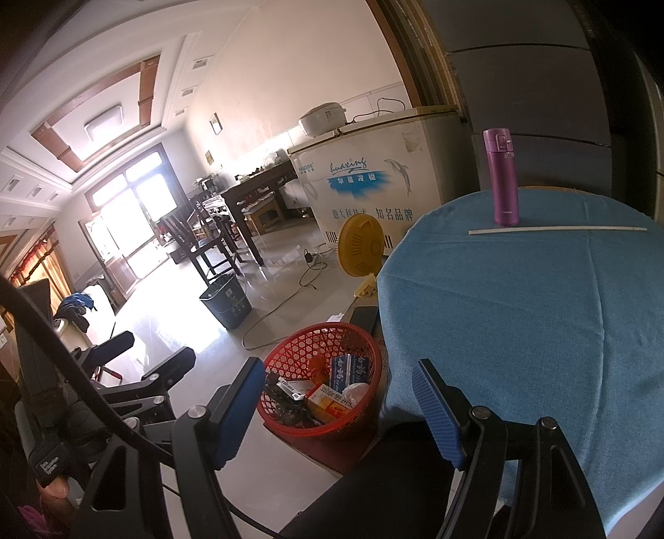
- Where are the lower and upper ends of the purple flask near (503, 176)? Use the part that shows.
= (507, 226) and (494, 128)
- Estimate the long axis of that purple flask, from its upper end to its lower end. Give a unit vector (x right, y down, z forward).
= [0.37, 0.80, 0.47]
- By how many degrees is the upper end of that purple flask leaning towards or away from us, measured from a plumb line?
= 2 degrees towards
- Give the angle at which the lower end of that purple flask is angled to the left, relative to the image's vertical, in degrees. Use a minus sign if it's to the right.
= -8
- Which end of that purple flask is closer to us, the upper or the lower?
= upper
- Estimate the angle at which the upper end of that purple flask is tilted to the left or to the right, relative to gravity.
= 2 degrees left
